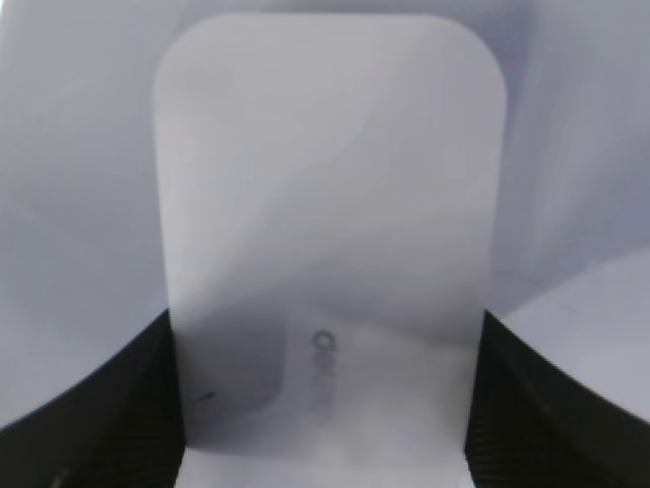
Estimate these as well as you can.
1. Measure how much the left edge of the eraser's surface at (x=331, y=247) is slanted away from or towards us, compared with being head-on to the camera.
away by 1 deg
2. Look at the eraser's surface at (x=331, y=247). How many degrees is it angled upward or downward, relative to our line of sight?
down by 20 deg
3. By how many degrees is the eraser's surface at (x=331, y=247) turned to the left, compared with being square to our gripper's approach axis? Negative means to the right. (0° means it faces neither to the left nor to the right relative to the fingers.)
3
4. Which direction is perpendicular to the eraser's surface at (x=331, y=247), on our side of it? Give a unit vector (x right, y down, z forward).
[-0.03, 0.34, -0.94]
